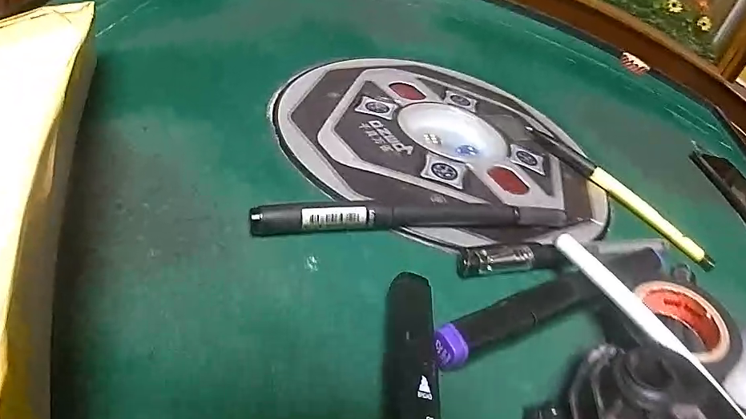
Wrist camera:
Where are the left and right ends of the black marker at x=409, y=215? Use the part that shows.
x=249, y=223 and x=569, y=219
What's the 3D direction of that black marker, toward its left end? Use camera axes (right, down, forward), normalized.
[-0.93, 0.02, -0.36]
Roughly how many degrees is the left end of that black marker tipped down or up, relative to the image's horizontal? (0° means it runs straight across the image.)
1 deg down.
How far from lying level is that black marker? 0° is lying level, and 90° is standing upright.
0 deg.
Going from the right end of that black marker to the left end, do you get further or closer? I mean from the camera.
Closer.
